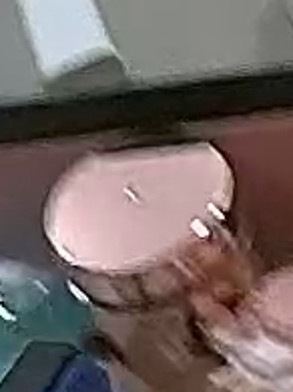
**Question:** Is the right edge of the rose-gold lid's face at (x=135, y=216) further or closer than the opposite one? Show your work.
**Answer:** Normal (right, down, forward): [-0.35, -0.67, -0.65]
Result: Closer.

